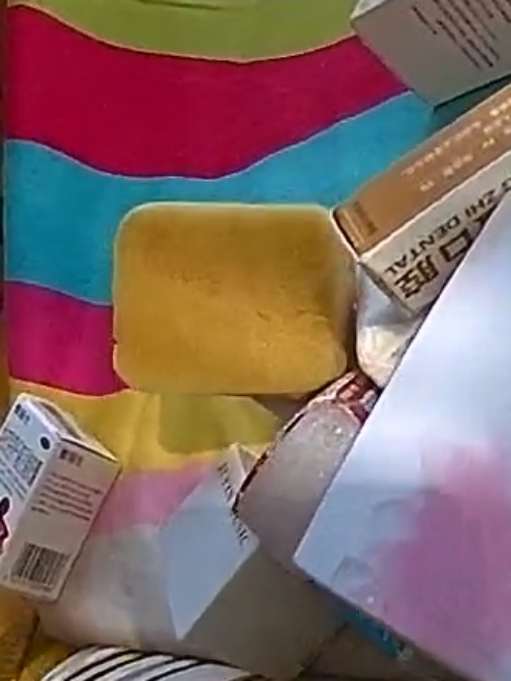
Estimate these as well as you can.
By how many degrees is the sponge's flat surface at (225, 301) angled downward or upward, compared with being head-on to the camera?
Down by 2°.
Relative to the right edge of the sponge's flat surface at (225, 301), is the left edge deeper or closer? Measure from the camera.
Deeper.
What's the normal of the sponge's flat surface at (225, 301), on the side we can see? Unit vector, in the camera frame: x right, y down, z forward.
(-0.36, 0.07, -0.93)
